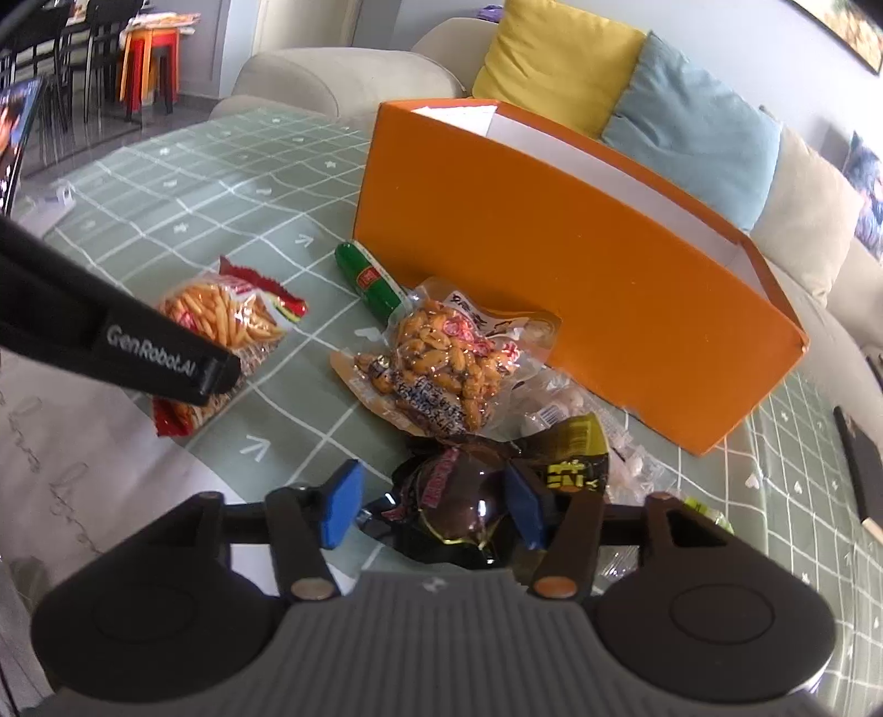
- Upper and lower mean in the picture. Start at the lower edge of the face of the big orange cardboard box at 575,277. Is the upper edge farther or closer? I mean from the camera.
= closer
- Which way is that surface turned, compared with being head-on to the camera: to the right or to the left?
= left
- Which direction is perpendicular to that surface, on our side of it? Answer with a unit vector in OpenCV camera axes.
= (-0.45, 0.54, -0.71)
